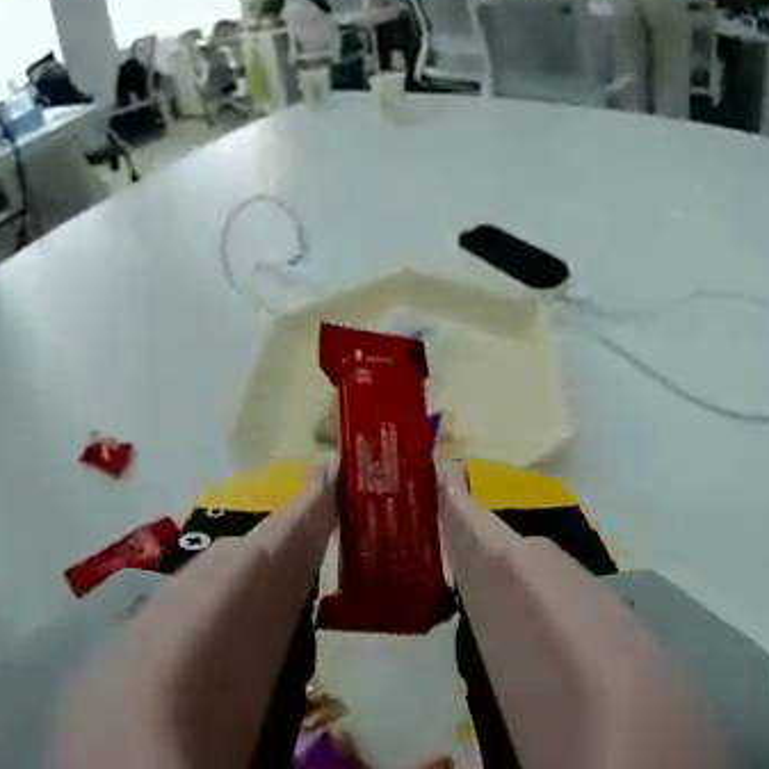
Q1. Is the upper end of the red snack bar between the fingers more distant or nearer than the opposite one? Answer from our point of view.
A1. more distant

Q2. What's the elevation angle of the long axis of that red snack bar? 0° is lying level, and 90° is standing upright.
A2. 12 degrees

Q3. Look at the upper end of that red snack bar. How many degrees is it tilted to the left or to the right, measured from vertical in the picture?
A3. left by 3 degrees

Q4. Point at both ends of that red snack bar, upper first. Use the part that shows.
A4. 376,321 and 393,635

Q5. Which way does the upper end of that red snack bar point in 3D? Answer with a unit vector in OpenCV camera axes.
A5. [-0.05, -0.86, 0.51]

